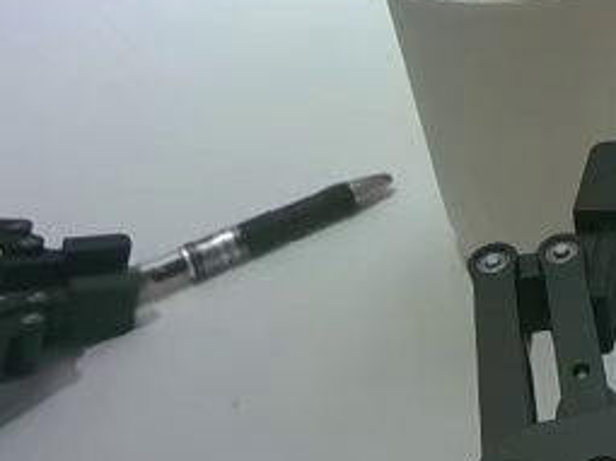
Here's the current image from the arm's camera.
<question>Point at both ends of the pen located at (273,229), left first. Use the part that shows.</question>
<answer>(139,284) and (391,180)</answer>
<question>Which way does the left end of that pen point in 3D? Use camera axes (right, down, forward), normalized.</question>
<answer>[-0.88, 0.36, -0.30]</answer>
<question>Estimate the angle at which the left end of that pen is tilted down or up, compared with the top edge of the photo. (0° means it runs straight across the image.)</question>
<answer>down by 23 degrees</answer>
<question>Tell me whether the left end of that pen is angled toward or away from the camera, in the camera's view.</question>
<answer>toward the camera</answer>
